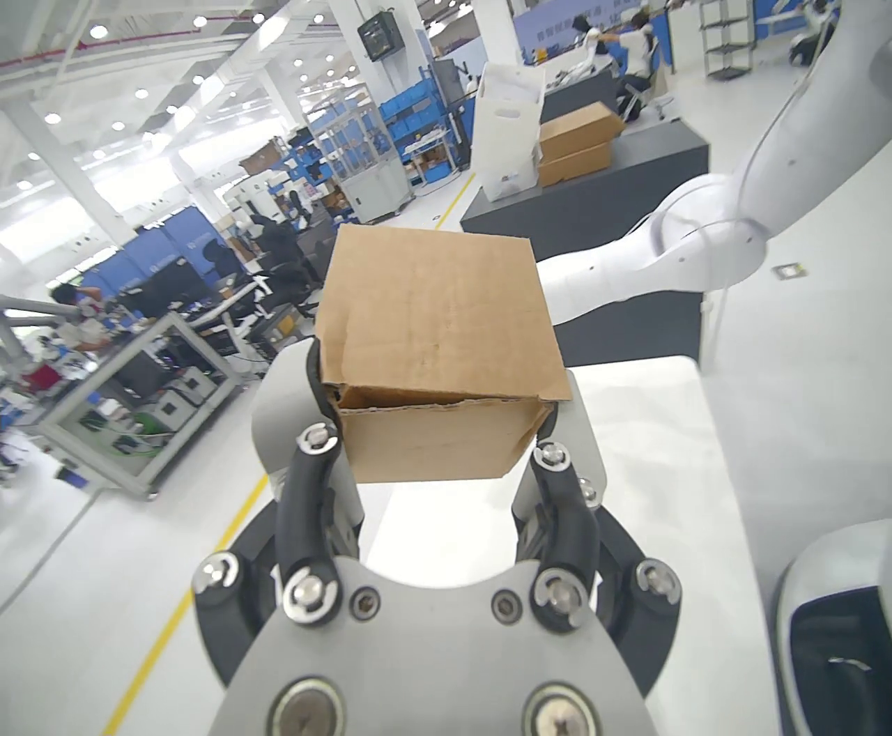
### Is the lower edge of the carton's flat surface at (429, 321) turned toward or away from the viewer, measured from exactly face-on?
toward

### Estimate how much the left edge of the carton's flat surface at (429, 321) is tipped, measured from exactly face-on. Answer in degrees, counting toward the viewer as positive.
4

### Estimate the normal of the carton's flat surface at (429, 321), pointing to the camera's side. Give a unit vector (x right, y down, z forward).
x=0.10, y=-0.50, z=-0.86

